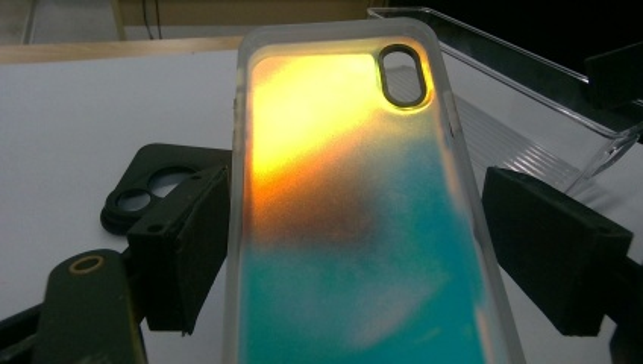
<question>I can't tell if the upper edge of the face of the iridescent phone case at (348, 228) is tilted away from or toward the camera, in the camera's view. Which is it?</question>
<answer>Away from the camera</answer>
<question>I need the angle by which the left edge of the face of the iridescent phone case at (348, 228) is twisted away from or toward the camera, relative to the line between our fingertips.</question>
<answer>1 degree away from the camera</answer>
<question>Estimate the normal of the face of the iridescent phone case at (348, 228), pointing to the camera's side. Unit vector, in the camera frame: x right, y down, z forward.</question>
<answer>[-0.02, -0.43, -0.90]</answer>
